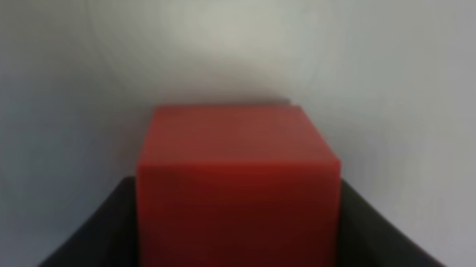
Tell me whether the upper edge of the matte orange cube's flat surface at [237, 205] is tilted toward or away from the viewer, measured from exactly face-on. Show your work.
Normal (right, down, forward): (0.10, 0.26, -0.96)
Result: Toward.

